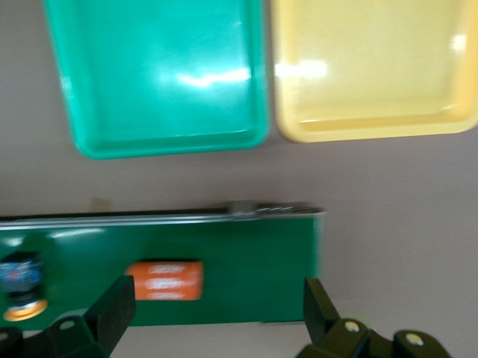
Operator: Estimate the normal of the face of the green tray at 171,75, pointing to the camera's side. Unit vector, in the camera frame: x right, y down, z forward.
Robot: (-0.01, 0.24, -0.97)
